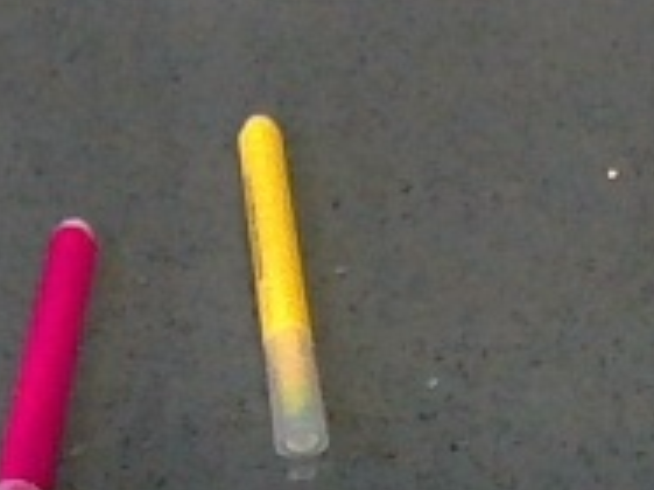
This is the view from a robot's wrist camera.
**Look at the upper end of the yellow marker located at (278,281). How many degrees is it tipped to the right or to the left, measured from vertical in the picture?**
Left by 8 deg

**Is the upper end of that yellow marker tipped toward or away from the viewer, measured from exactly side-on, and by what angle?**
Away by 37 deg

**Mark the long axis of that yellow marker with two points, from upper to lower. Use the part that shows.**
(255,116) and (303,458)

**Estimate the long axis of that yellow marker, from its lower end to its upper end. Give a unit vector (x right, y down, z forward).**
[-0.14, -0.78, 0.61]

